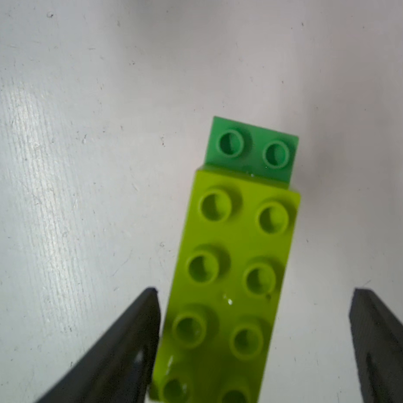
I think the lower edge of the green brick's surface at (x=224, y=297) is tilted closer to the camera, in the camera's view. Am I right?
no

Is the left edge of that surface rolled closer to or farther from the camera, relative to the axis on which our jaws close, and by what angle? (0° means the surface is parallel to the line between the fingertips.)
closer to the camera by 5°

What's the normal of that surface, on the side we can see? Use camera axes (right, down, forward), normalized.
x=-0.08, y=0.19, z=-0.98

